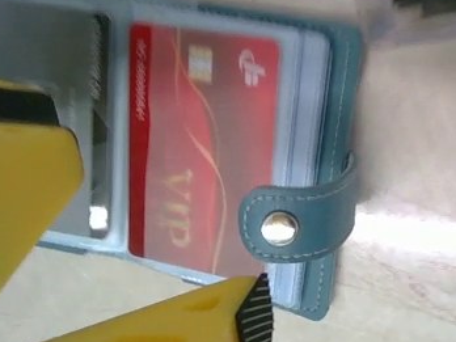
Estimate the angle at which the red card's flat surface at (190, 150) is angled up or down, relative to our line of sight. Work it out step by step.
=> Normal (right, down, forward): [-0.47, 0.26, -0.84]
Result: down by 16 degrees
